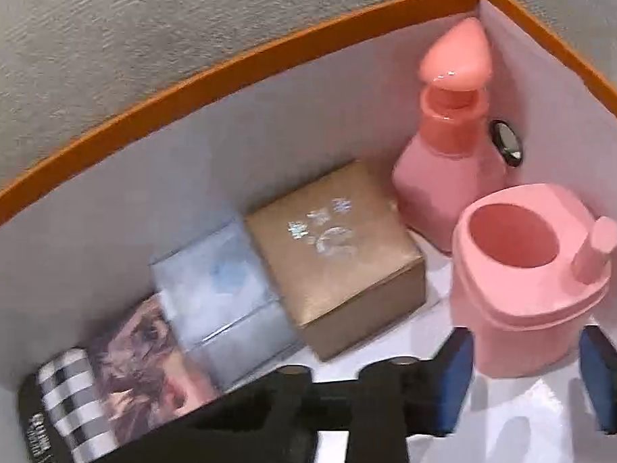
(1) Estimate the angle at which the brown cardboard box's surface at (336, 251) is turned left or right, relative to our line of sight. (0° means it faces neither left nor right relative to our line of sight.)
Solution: Left by 9°.
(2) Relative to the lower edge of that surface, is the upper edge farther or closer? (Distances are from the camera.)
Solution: Farther.
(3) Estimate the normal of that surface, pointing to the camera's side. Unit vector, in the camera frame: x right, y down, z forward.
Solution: x=-0.19, y=-0.45, z=-0.87
